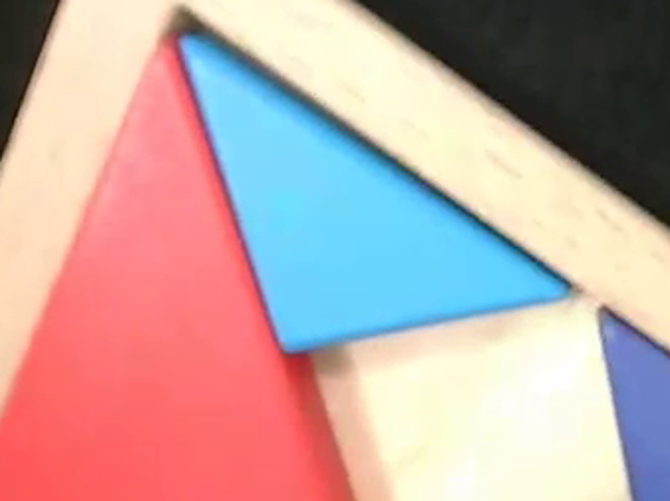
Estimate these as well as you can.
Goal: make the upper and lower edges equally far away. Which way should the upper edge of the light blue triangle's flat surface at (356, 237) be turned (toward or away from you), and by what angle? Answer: turn it 8° away from me
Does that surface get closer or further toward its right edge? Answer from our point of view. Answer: closer
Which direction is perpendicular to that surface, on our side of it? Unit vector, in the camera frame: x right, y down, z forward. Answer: [-0.24, 0.15, -0.96]
